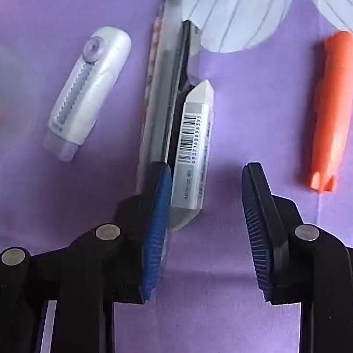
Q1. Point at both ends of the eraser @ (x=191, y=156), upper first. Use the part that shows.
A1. (x=201, y=80) and (x=182, y=233)

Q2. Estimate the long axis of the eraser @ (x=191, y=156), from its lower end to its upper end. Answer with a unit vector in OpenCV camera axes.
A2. (0.12, -0.99, -0.01)

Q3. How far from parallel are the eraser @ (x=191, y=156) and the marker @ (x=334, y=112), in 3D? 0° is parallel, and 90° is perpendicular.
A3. 8 degrees.

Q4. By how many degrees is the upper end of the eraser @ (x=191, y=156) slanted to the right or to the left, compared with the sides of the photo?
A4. 7 degrees to the right.

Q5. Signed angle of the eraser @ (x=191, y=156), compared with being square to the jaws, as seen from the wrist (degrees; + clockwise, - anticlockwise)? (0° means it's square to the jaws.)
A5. 7

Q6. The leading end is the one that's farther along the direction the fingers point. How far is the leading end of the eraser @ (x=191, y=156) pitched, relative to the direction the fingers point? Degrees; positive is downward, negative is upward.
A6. -60

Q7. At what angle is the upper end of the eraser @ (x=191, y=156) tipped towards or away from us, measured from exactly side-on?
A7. 4 degrees away from us.

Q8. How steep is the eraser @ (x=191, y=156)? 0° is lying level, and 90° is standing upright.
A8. 3 degrees.

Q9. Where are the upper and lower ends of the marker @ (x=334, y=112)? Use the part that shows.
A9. (x=343, y=30) and (x=319, y=193)

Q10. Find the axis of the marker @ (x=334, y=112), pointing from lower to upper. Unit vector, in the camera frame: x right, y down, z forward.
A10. (0.26, -0.97, -0.02)

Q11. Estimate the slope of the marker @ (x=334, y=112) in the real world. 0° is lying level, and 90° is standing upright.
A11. 0 degrees.

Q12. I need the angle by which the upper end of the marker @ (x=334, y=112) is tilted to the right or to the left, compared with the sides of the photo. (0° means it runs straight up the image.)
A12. 8 degrees to the right.

